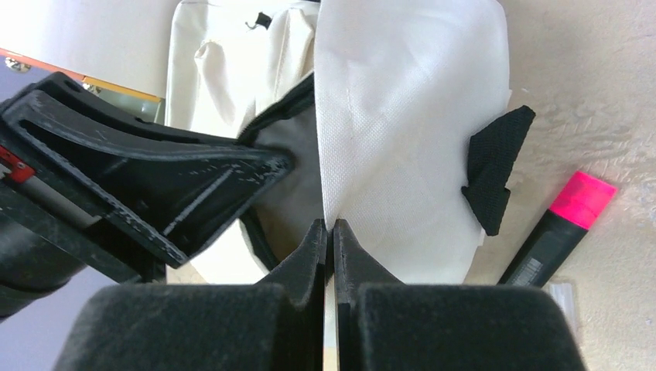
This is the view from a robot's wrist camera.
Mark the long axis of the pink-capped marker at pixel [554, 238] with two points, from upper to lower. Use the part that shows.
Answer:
[599, 179] and [513, 293]
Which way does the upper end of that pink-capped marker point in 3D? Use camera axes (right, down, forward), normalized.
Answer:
(0.42, -0.86, -0.29)
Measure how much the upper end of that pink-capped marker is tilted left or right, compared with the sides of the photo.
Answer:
37° right.
